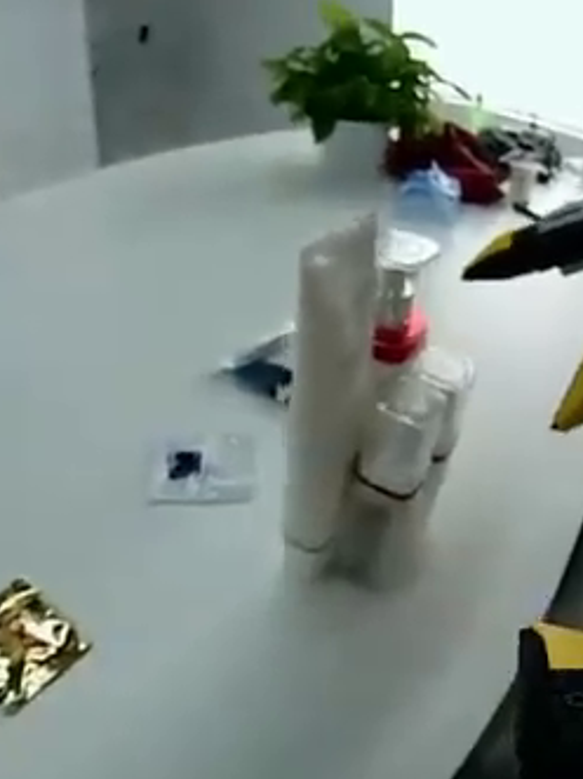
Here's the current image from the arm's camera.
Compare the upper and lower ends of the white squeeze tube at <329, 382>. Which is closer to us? Upper
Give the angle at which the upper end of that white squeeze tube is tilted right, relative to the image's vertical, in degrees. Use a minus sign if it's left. 6
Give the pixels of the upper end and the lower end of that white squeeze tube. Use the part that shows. <343, 212> and <306, 553>
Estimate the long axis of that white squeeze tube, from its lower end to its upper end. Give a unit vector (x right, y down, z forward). [0.05, -0.82, -0.58]
